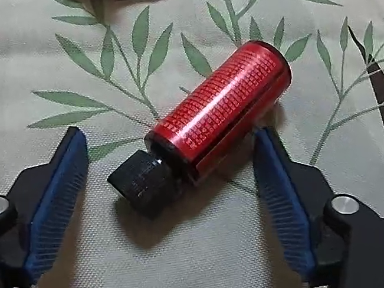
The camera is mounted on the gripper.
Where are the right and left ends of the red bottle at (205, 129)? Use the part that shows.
(279, 52) and (127, 201)
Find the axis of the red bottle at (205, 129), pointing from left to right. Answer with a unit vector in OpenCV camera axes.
x=0.69, y=-0.68, z=0.26
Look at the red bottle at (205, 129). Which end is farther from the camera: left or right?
right
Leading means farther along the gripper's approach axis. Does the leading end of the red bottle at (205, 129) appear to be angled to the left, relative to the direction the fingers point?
no
